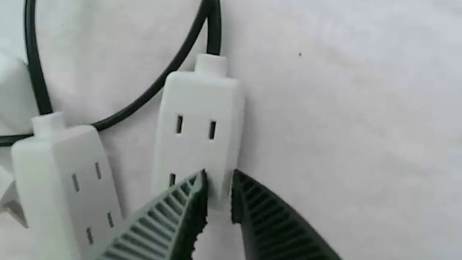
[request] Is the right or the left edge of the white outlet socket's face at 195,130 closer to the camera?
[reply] The right edge.
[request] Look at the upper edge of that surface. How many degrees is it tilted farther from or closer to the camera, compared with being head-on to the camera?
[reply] 7° closer to the camera.
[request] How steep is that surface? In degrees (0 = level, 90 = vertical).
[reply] 2°.
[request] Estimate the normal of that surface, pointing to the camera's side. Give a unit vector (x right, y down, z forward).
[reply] [-0.16, 0.12, -0.98]
